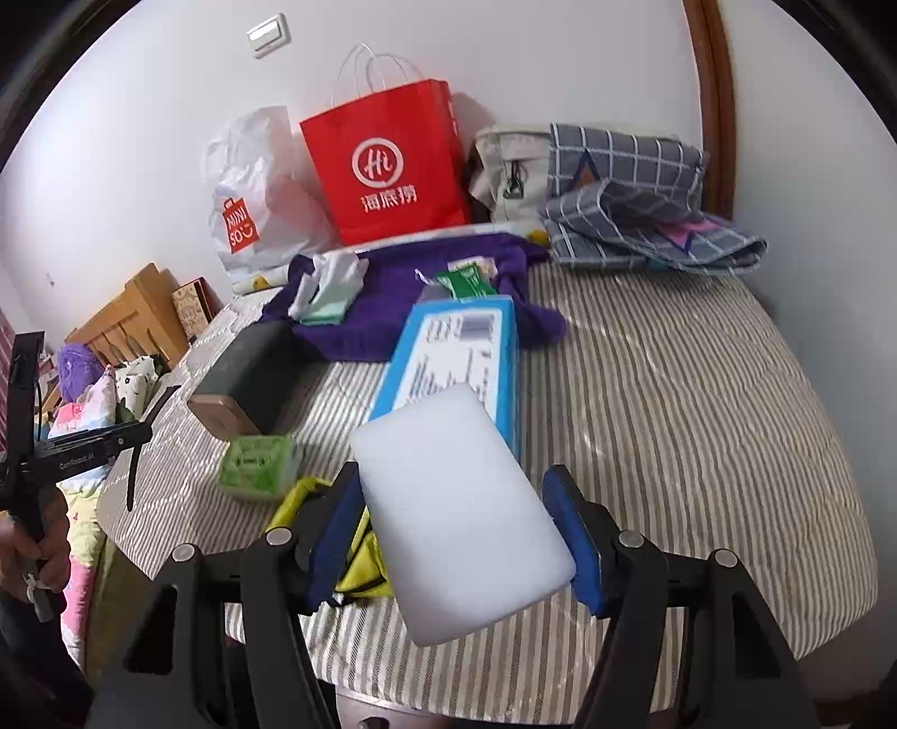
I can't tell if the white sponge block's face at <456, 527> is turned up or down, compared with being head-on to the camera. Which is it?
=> Up
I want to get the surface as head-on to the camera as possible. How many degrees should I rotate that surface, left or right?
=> Turn it right by 8 deg
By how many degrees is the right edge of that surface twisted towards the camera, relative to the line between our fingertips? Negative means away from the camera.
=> 8
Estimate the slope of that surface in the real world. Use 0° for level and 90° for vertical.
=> 4 deg
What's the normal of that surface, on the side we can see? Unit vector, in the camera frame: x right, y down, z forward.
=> x=-0.15, y=-0.70, z=-0.70
